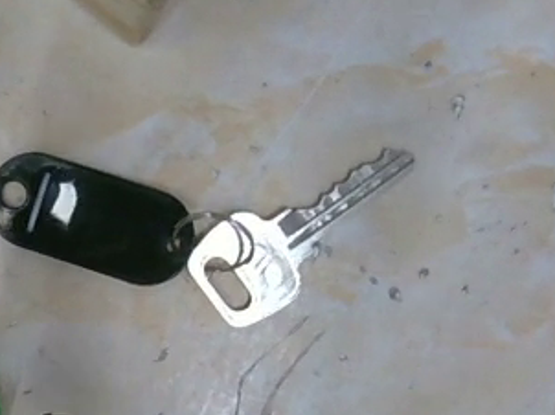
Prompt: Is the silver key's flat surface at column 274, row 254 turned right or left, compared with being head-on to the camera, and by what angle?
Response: 15 degrees right

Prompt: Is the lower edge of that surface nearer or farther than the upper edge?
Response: Farther

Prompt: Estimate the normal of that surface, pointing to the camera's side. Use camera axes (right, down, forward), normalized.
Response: (0.26, 0.09, -0.96)

